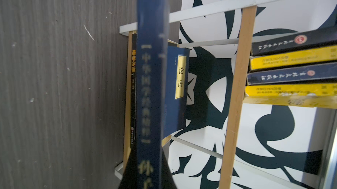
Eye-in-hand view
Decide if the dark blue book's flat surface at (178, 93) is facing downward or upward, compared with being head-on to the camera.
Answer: down
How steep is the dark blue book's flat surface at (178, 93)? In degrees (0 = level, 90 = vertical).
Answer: 7 deg
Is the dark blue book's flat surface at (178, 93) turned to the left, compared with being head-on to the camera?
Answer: no
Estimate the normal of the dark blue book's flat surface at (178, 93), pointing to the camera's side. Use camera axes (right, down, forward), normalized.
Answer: [0.80, 0.22, -0.56]
